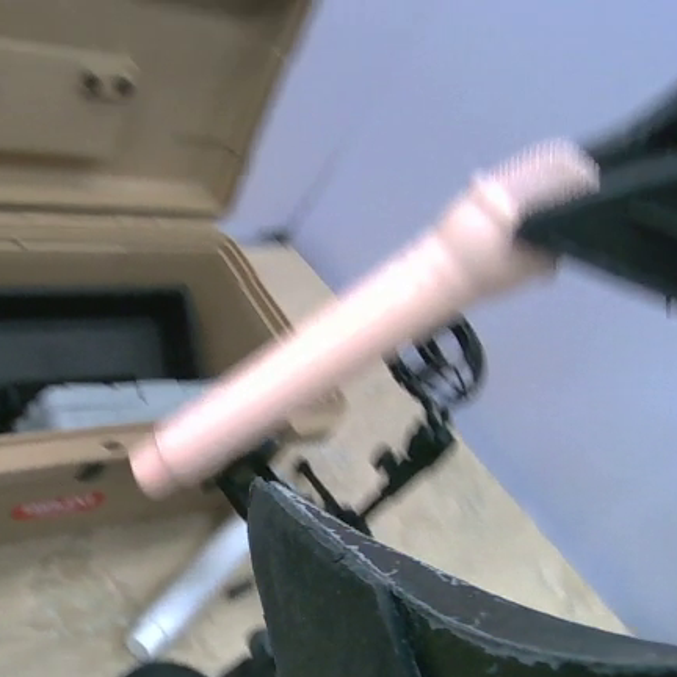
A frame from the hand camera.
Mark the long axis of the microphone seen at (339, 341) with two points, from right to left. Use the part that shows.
(594, 160) and (137, 484)
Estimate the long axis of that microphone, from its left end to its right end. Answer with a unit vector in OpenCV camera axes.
[0.78, -0.59, -0.20]
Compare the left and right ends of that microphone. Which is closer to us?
right
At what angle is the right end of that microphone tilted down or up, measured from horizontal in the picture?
up by 35°
